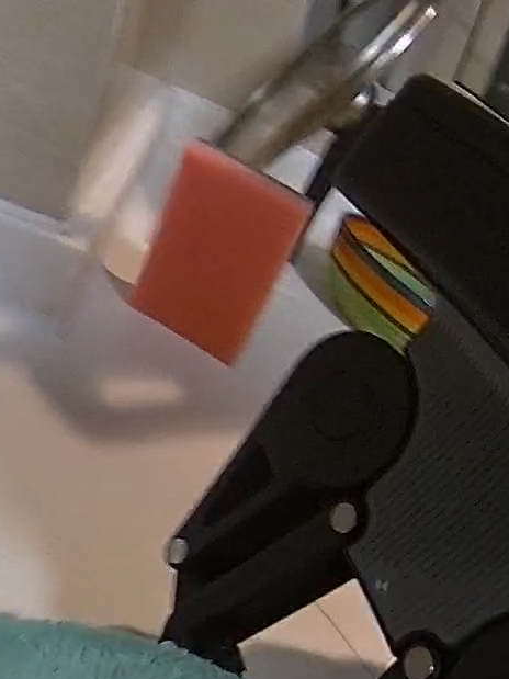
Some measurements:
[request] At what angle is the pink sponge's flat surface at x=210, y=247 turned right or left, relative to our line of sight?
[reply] left by 11°
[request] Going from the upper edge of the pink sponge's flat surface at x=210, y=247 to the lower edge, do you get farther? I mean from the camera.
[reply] yes
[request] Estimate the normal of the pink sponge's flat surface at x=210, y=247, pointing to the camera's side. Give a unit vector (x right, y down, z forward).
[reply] x=-0.16, y=0.43, z=-0.89
